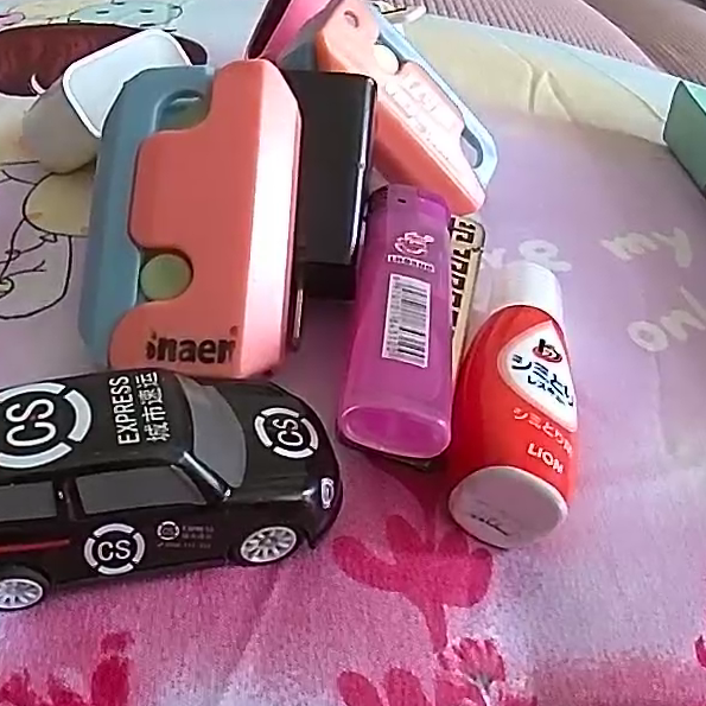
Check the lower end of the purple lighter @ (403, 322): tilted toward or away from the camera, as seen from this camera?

Toward the camera.

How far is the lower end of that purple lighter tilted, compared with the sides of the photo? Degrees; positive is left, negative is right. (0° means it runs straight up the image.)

2

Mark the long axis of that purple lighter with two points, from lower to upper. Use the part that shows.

(395, 458) and (407, 186)

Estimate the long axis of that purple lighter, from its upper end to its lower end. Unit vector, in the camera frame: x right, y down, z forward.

(-0.09, 0.67, -0.74)

